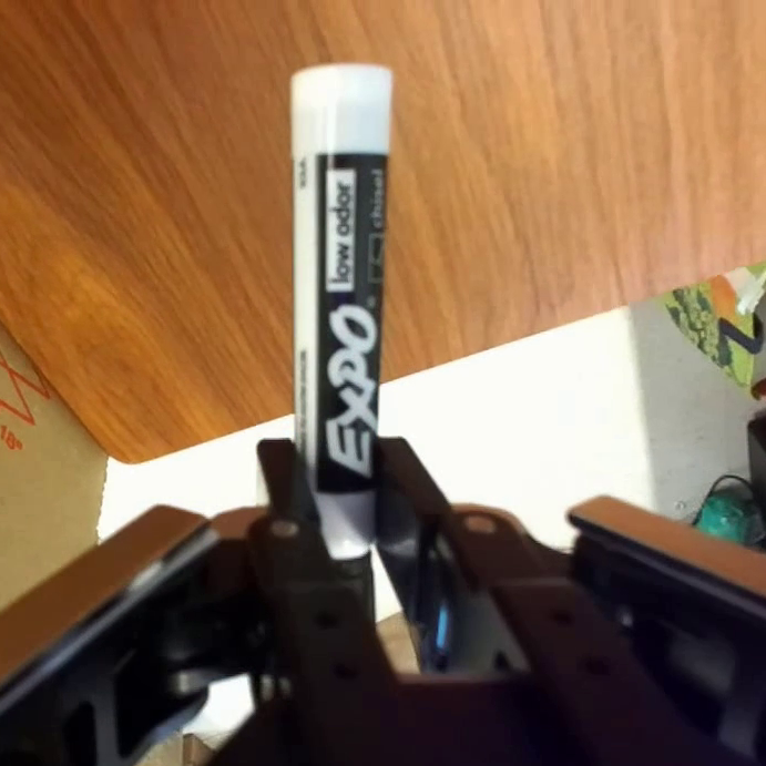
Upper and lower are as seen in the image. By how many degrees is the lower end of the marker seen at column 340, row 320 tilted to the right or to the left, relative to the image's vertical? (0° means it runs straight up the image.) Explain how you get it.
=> Ends: lower column 343, row 561; upper column 336, row 64
Result: right by 1°
